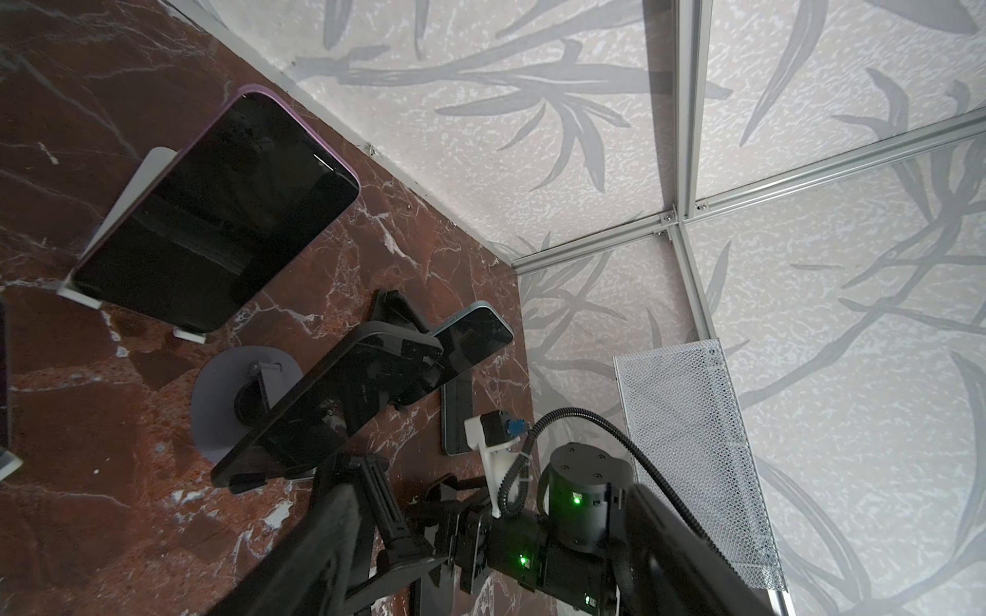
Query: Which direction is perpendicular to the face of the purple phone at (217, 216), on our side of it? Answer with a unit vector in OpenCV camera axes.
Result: x=0.40, y=0.68, z=-0.61
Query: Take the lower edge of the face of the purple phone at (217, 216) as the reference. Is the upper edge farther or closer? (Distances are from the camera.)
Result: Closer
